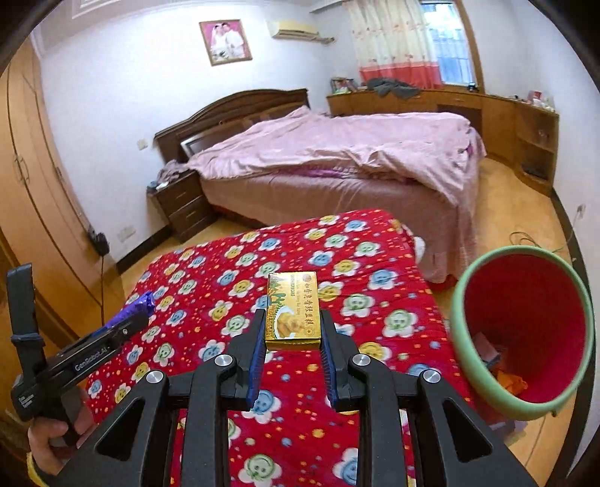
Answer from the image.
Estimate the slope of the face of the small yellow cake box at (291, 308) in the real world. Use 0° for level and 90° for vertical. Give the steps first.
Normal (right, down, forward): [-0.08, -0.72, -0.69]
Up: [-0.24, -0.80, -0.54]
Result: 13 deg

